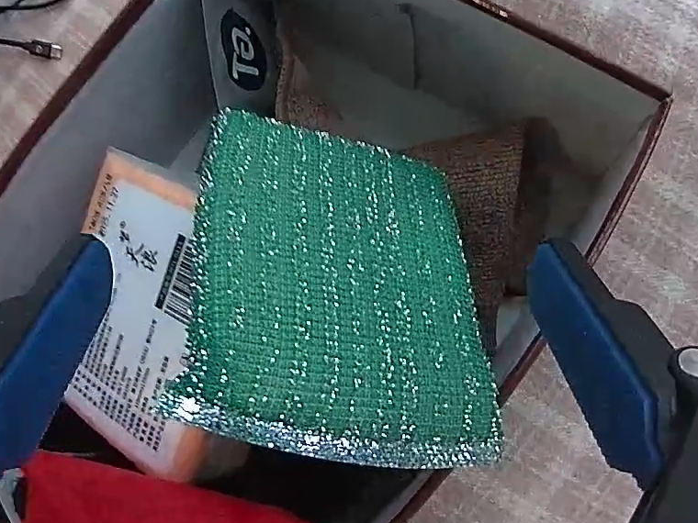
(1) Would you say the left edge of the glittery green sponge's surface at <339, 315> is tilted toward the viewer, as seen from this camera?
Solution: yes
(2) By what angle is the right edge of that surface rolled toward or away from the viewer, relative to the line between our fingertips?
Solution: away by 16°
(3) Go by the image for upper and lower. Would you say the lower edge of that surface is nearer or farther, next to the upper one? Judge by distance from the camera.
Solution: nearer
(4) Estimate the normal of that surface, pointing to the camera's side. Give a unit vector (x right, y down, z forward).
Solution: (0.31, -0.60, -0.74)
